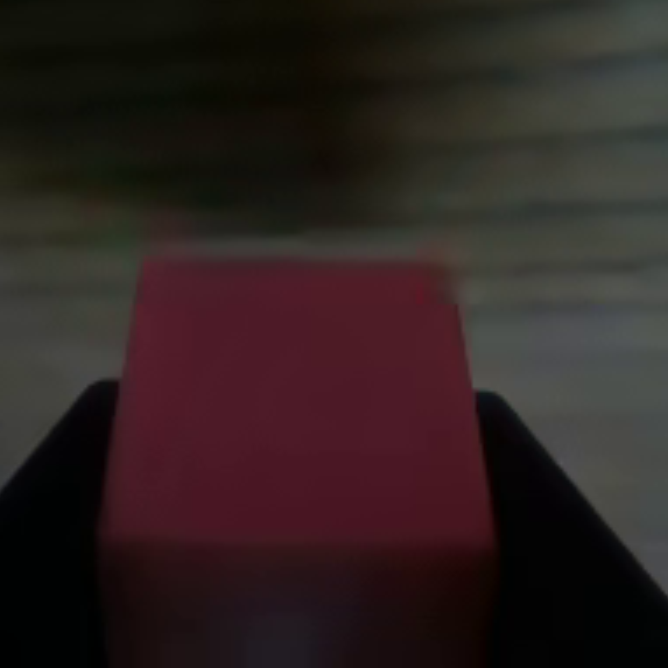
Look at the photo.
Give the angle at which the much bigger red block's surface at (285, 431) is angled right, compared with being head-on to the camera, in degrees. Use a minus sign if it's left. 4
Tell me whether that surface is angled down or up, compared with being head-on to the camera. up
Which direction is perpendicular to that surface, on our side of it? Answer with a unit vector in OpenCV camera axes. x=0.08, y=-0.72, z=-0.69
